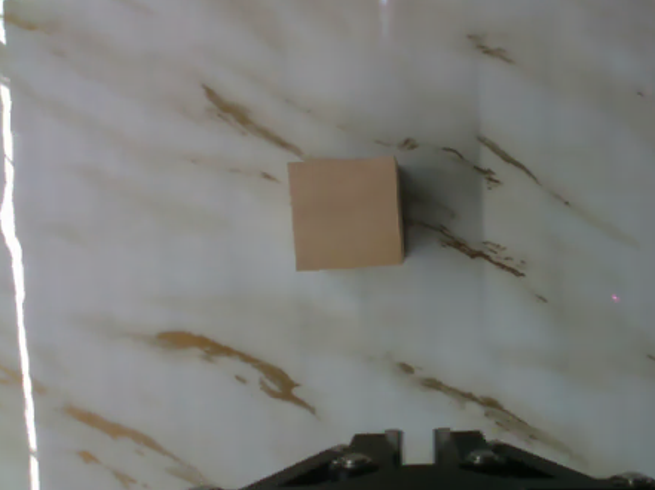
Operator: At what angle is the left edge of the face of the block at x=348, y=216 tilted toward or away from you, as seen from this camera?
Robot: Away by 6°.
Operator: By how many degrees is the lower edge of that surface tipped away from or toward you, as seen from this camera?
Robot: Away by 1°.
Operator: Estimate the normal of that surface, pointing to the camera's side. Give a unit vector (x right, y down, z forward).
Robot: x=-0.13, y=0.07, z=-0.99
